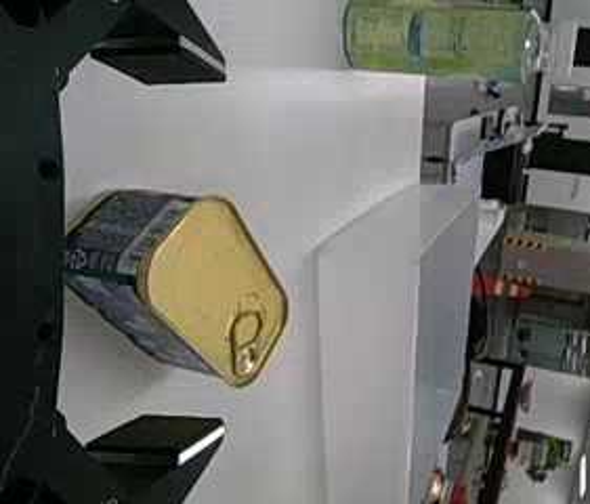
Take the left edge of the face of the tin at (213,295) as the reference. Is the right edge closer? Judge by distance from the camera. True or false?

False.

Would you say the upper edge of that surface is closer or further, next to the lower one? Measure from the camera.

Closer.

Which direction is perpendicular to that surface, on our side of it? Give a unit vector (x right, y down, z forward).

x=0.84, y=0.16, z=-0.51

